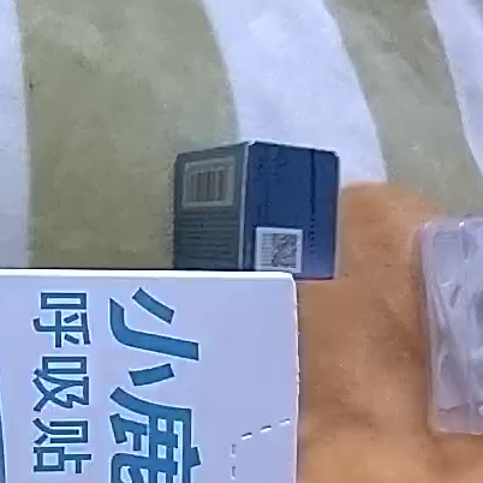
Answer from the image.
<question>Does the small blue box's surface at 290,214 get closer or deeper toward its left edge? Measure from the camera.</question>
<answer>Closer</answer>
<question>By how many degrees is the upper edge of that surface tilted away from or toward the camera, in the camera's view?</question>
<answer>Away by 3°</answer>
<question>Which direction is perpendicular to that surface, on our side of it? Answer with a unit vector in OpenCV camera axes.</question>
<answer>[0.59, -0.02, -0.81]</answer>
